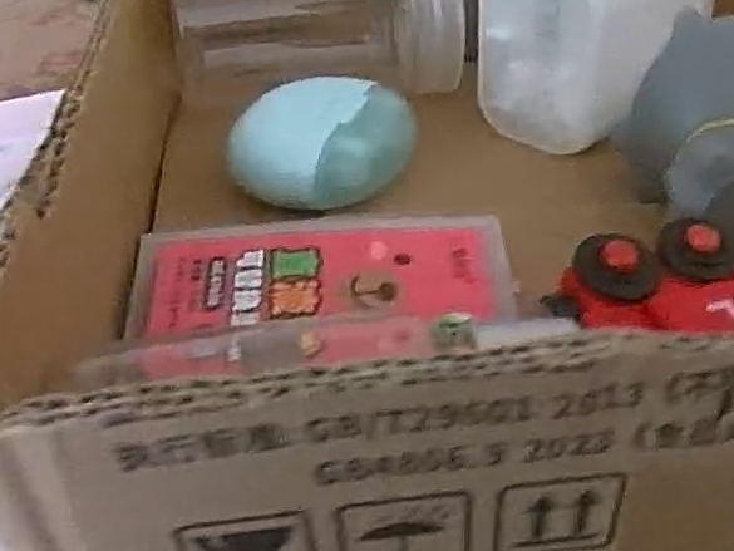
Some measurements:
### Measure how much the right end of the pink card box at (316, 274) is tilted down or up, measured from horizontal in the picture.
Up by 6°

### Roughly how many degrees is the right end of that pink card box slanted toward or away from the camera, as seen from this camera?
0°

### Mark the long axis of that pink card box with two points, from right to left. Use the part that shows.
(510, 260) and (124, 297)

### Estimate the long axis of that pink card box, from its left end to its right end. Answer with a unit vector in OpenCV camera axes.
[0.99, -0.09, 0.06]

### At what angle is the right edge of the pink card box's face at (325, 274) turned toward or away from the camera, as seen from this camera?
Toward the camera by 5°

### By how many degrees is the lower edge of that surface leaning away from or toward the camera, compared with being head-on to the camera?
Toward the camera by 48°

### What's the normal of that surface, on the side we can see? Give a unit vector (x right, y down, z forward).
[-0.02, -0.75, -0.67]

